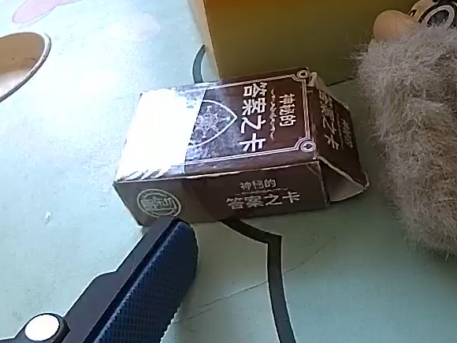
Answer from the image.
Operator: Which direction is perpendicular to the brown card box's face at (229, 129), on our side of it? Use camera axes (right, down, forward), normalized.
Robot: (-0.24, -0.68, -0.69)
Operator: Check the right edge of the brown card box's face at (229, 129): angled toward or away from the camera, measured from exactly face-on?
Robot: Toward
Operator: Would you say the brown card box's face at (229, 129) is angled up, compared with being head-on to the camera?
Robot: Yes
